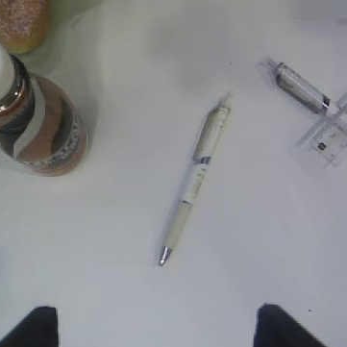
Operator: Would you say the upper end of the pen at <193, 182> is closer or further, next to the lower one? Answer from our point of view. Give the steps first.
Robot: Ends: upper <226, 93>; lower <162, 267>
Axis, lower to upper (right, down, forward): (0.34, -0.92, 0.18)
Result: Further
